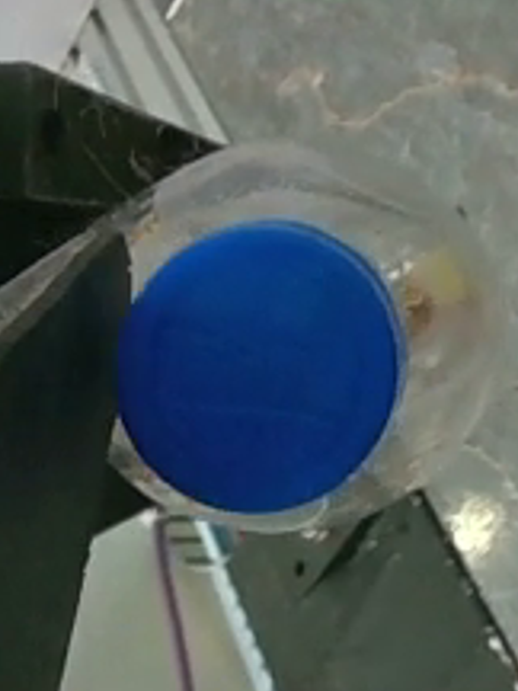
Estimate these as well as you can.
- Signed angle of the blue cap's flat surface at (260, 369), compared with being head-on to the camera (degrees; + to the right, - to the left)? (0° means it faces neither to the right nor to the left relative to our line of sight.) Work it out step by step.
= Normal (right, down, forward): (-0.14, 0.17, -0.98)
Result: -8
